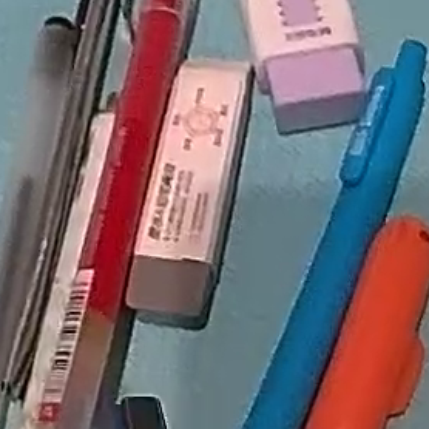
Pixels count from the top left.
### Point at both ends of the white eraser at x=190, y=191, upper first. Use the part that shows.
x=220, y=58 and x=159, y=324

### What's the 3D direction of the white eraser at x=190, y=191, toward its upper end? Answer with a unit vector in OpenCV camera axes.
x=0.18, y=-0.86, z=0.47

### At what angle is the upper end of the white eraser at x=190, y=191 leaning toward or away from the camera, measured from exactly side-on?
Away from the camera by 30 deg

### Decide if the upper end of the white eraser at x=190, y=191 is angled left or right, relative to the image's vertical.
Right

